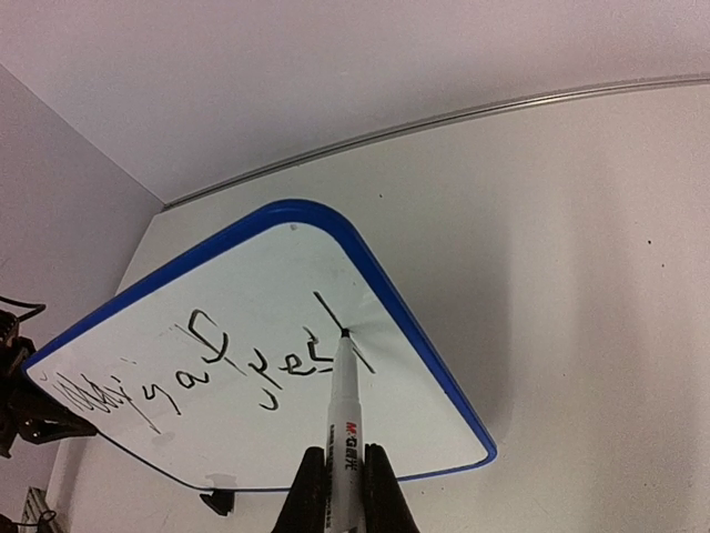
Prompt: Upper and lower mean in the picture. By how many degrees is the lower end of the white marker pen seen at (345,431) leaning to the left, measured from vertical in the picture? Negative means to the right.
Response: 1

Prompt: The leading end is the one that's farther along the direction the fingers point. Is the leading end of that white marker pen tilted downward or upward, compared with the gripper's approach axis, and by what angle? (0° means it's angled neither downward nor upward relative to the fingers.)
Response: Downward by 4°.

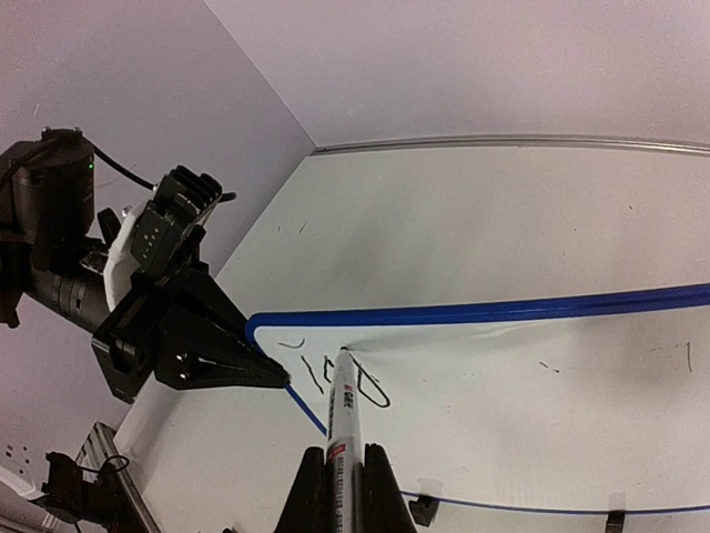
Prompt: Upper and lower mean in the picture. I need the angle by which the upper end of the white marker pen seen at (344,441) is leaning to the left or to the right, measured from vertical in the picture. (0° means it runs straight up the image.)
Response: To the left by 2°.

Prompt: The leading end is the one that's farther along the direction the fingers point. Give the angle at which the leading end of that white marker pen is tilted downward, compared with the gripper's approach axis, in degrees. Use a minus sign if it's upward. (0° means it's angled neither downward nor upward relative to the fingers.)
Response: 16

